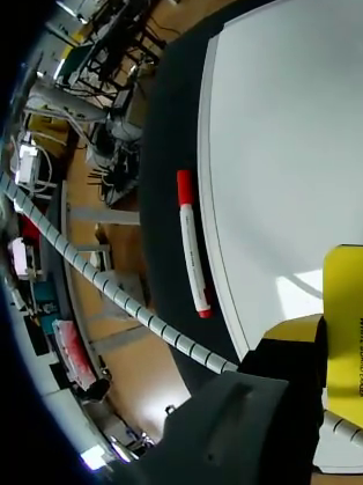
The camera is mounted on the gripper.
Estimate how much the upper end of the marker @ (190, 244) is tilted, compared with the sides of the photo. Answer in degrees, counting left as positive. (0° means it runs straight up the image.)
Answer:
8
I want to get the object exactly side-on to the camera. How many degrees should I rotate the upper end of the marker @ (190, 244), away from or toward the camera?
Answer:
turn it toward the camera by 6°
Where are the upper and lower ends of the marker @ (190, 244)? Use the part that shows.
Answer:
(185, 170) and (205, 318)
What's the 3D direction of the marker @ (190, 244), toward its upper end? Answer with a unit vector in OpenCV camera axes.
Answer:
[-0.12, -0.99, 0.10]
